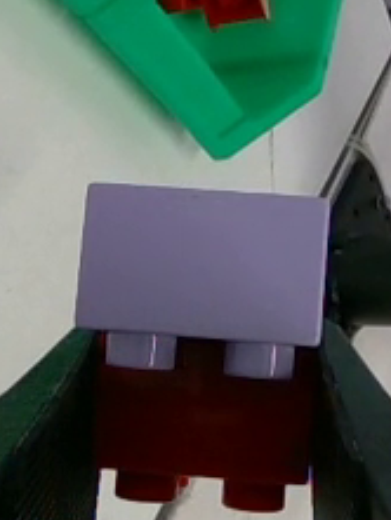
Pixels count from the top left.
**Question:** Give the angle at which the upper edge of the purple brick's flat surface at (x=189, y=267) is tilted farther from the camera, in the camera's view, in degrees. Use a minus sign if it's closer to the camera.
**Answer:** -3

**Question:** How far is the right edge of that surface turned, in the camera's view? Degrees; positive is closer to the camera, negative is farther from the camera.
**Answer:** 3

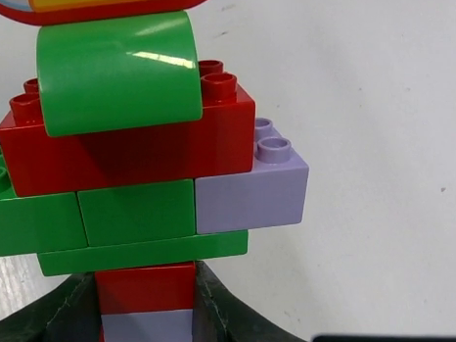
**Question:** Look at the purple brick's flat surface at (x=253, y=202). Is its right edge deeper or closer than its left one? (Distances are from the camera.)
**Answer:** Deeper.

